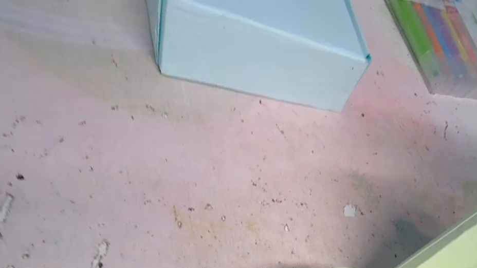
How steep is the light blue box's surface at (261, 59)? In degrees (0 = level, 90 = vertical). 85 degrees.
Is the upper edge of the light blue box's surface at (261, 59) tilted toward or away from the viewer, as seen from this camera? Toward.
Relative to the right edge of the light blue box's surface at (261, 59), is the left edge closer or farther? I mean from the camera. Closer.
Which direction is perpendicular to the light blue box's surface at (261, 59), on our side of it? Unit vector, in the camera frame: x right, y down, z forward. x=0.21, y=0.65, z=-0.73
